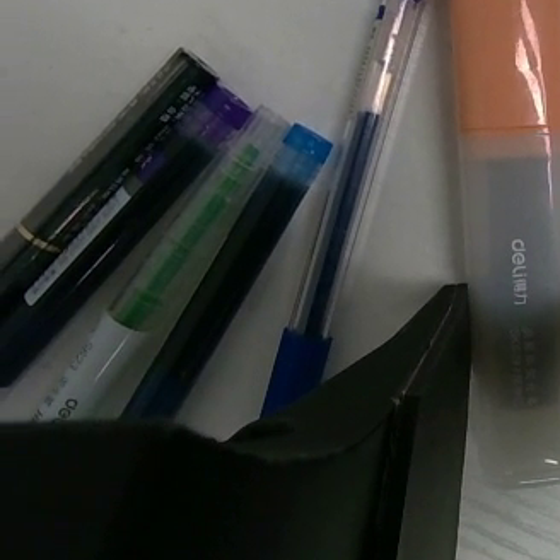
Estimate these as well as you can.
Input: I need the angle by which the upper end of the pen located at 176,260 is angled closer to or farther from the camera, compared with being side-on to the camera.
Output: 17° closer to the camera
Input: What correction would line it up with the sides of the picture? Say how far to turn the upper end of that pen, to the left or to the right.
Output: turn it 35° to the left
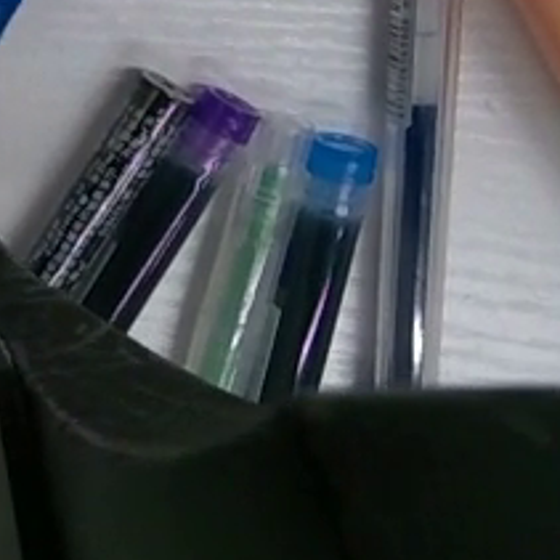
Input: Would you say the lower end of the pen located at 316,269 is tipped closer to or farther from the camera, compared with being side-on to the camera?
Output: farther from the camera
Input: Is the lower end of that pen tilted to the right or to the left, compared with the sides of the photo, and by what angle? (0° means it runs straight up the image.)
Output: 13° to the left
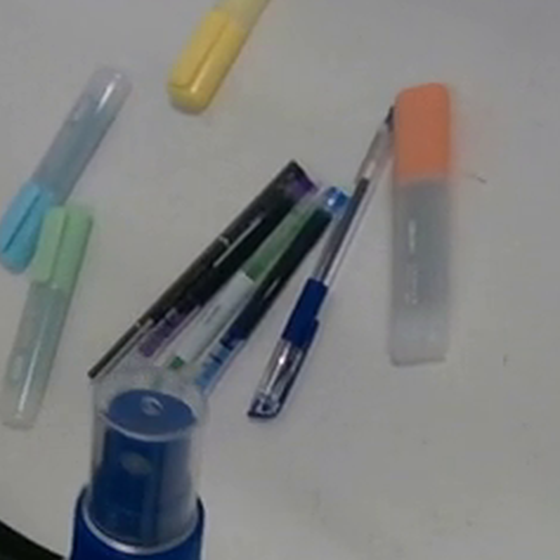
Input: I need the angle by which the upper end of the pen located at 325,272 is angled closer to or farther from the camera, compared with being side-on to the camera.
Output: 16° farther from the camera
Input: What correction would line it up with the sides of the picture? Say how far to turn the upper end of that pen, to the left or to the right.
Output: turn it 24° to the left
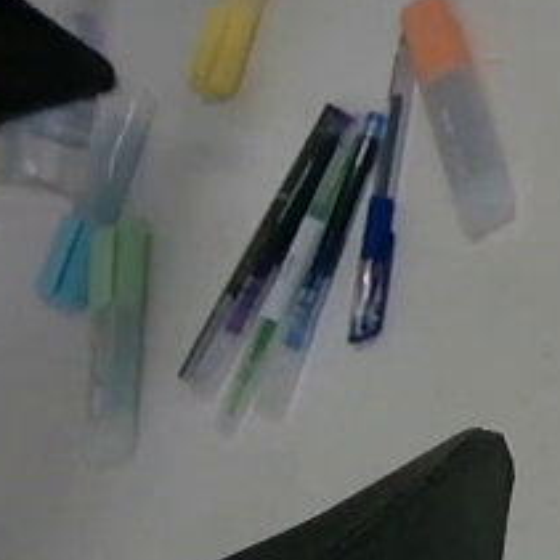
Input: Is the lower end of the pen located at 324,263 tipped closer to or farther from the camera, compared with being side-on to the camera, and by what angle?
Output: 3° closer to the camera
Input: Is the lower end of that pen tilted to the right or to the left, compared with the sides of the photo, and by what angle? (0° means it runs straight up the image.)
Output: 21° to the left
